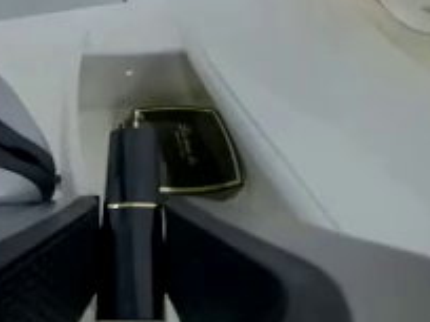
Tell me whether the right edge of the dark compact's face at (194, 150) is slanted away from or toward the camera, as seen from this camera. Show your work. Normal (right, down, forward): [0.25, -0.52, -0.82]
Result: Away from the camera
